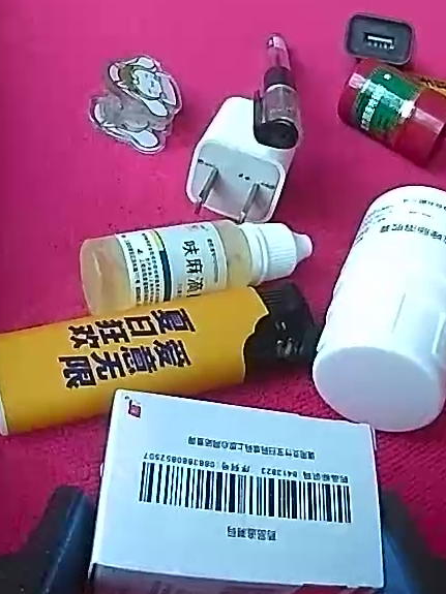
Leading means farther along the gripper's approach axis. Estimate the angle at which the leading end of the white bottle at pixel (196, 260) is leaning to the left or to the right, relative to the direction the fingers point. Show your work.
Ends: right (312, 245); left (81, 277)
Axis, left to right (right, down, forward): x=0.89, y=-0.15, z=0.42
Fingers: x=-0.01, y=-0.18, z=0.98
Result: Right by 64°.
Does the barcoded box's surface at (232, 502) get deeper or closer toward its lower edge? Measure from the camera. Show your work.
Normal (right, down, forward): x=0.21, y=-0.57, z=-0.80
Result: Closer.
